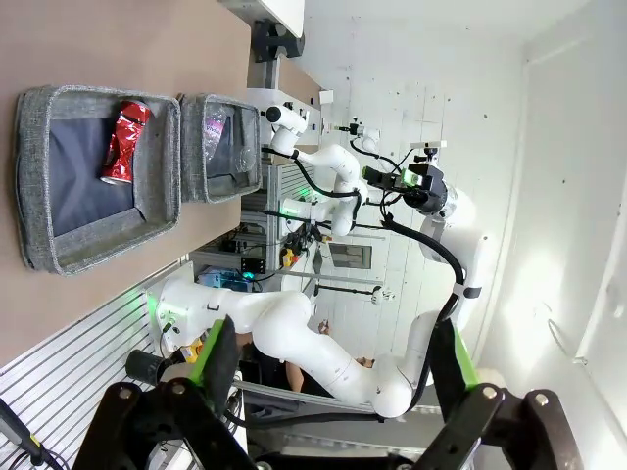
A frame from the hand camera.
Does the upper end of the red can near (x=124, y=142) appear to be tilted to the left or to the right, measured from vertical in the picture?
Right

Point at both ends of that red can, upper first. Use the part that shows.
(x=137, y=101) and (x=112, y=184)

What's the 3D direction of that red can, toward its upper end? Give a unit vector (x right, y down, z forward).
(0.22, -0.97, 0.05)

